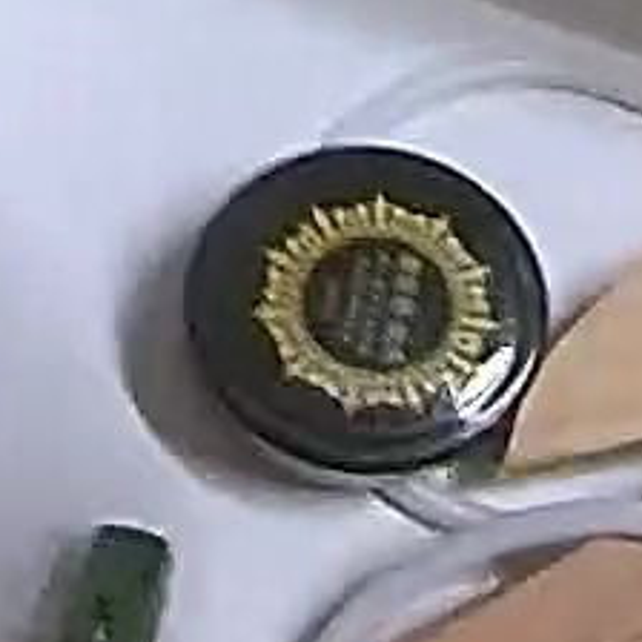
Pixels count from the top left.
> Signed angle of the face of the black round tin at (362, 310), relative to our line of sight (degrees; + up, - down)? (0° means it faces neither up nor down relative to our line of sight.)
15
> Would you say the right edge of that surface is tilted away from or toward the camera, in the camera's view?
Away.
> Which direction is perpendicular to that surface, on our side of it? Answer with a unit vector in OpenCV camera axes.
[0.13, -0.25, -0.96]
